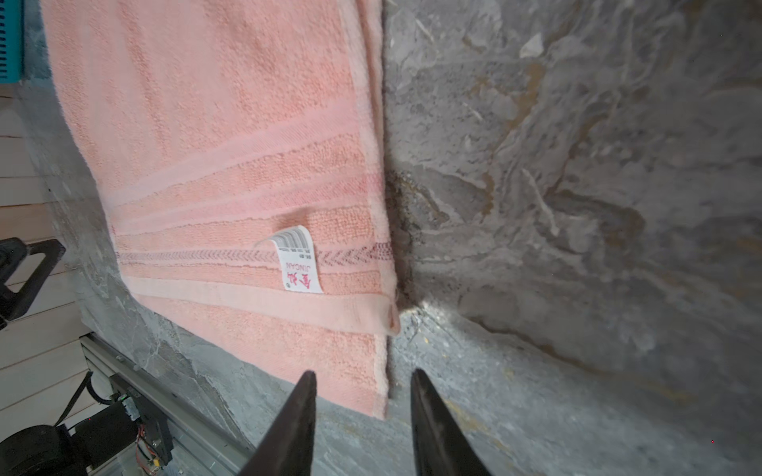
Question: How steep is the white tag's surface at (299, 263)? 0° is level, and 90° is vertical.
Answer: 8°

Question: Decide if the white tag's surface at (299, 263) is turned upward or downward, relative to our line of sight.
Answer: down

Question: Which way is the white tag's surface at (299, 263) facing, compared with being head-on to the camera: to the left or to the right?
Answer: left

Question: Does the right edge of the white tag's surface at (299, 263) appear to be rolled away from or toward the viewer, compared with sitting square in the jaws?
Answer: toward

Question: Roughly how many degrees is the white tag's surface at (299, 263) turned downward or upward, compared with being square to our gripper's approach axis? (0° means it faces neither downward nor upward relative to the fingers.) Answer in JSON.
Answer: {"direction": "up", "degrees": 5}

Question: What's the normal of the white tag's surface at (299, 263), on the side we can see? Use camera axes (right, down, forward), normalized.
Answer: [-0.40, 0.34, -0.85]

